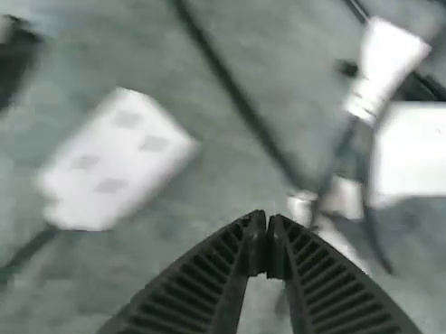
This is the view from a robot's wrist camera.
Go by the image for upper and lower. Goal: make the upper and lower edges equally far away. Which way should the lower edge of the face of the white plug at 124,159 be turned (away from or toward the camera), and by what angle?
turn it 2° away from the camera
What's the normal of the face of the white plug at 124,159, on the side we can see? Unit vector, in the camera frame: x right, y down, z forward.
x=-0.06, y=-0.01, z=-1.00
